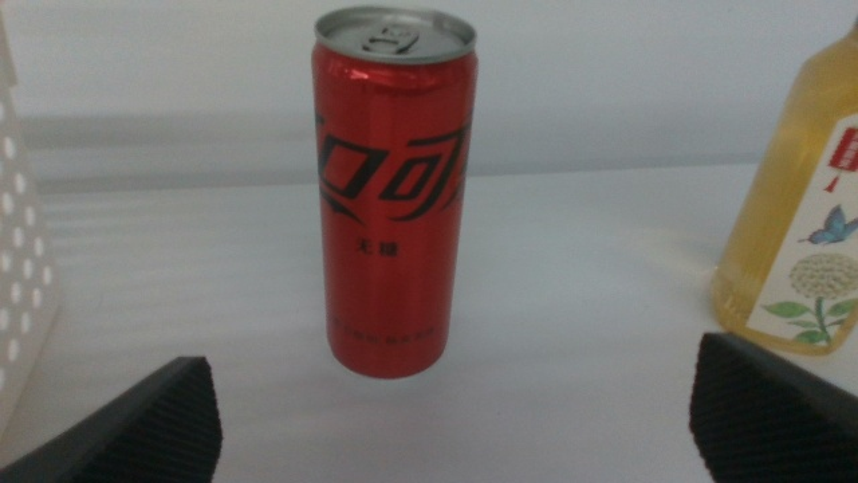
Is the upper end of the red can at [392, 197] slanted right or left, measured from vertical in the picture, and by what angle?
2° right
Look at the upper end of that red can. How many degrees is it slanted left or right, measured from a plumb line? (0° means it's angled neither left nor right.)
0°
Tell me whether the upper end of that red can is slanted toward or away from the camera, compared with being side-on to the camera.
Toward
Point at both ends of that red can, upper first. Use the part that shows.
[397, 8] and [387, 377]
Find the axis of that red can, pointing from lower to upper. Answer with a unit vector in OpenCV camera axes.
x=0.06, y=-0.80, z=-0.59
